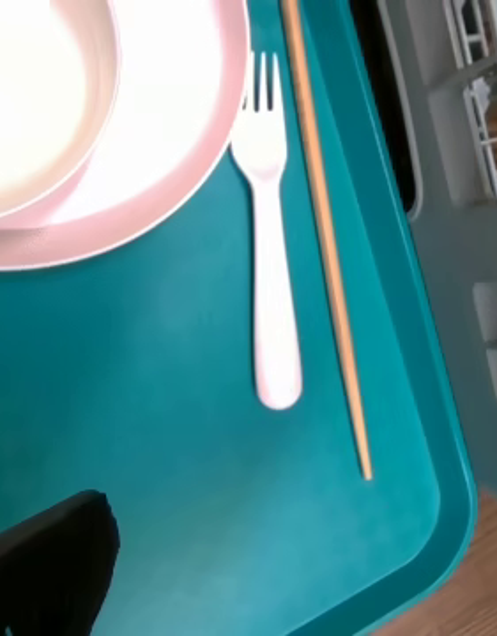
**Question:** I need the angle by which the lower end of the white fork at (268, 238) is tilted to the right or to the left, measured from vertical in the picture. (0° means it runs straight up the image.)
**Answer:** 4° to the right

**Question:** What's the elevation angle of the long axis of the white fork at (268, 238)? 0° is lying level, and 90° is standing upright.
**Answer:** 2°

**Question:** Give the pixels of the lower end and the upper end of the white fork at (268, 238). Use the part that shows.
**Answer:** (280, 409) and (255, 53)

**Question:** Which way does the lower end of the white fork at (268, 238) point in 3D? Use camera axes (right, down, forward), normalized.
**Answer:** (0.07, 0.99, 0.09)

